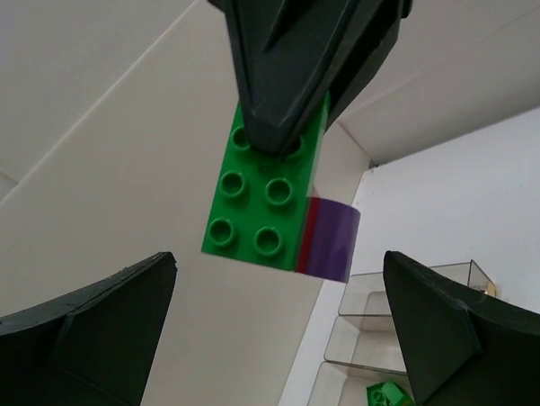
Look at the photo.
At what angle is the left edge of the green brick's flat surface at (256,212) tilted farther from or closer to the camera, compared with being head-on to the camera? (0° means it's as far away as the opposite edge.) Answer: farther by 10°
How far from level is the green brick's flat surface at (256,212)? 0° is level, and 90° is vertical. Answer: 57°
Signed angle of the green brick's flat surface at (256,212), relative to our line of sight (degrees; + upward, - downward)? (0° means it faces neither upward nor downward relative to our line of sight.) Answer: 8
